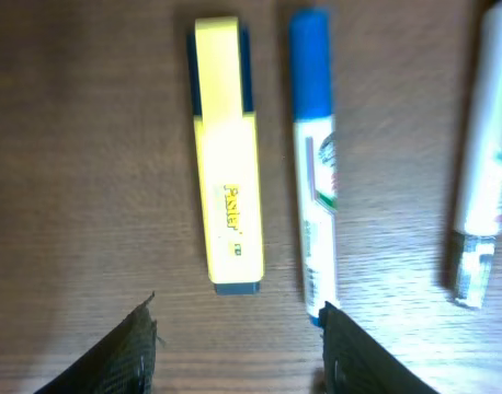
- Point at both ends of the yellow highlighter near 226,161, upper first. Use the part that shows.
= 212,18 and 239,295
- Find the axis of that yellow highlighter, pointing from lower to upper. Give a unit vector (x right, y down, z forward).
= x=-0.07, y=-0.93, z=-0.35
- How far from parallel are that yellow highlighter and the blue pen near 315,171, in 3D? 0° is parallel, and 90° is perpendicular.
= 3 degrees.
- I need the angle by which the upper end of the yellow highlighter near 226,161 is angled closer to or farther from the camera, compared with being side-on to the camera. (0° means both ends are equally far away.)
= 17 degrees closer.
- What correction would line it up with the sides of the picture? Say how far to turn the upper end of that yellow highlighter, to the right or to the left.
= Turn it 6 degrees right.
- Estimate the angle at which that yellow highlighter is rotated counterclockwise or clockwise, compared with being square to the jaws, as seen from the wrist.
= 5 degrees CCW.
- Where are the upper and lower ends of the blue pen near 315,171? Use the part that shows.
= 307,9 and 322,325
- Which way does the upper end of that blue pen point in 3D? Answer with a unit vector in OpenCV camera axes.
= x=-0.10, y=-0.95, z=-0.31
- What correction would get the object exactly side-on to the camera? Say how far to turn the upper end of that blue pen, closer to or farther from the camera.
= Turn it 18 degrees farther from the camera.
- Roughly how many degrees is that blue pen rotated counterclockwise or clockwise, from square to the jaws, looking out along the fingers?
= 7 degrees CCW.
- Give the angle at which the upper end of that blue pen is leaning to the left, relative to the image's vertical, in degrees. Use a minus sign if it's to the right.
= 3
